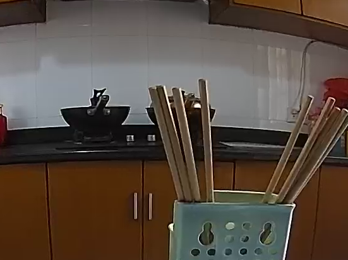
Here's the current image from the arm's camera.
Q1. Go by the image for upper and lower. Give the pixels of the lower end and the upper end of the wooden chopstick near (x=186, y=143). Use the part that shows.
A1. (x=196, y=201) and (x=176, y=86)

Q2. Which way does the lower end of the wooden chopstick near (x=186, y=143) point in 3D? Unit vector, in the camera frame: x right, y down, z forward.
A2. (0.17, 0.88, 0.44)

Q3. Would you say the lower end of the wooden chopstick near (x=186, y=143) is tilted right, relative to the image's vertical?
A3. yes

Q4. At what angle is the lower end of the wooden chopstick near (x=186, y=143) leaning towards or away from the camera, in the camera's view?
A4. 29° away

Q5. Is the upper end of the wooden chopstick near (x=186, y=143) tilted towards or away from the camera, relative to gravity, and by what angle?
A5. 28° towards

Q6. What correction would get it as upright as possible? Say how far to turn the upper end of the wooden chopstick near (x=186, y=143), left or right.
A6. turn it 11° right

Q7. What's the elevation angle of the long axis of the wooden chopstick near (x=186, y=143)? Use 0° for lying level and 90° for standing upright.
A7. 60°

